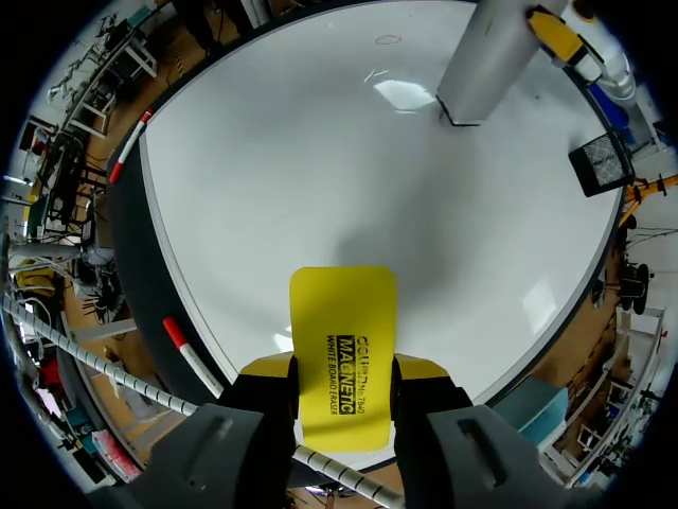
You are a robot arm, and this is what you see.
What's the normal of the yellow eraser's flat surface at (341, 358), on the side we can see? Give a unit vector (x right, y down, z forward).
x=-0.05, y=-0.11, z=-0.99
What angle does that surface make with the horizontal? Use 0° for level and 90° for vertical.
4 degrees
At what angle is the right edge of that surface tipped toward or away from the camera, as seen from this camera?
Toward by 2 degrees
